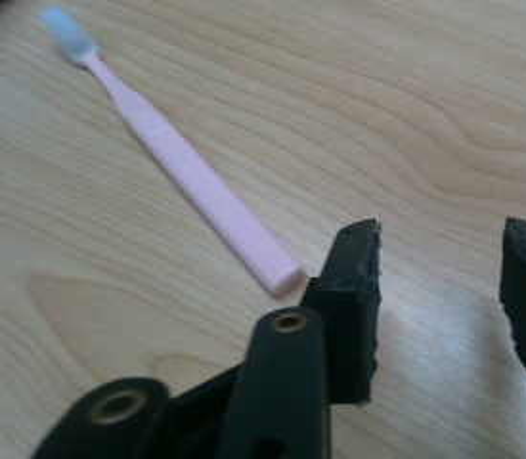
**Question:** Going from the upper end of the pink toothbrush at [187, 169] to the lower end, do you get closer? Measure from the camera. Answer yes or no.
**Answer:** yes

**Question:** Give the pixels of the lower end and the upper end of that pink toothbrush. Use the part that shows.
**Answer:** [293, 286] and [43, 10]

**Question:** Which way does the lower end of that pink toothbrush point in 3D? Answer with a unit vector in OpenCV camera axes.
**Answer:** (0.54, 0.61, -0.58)

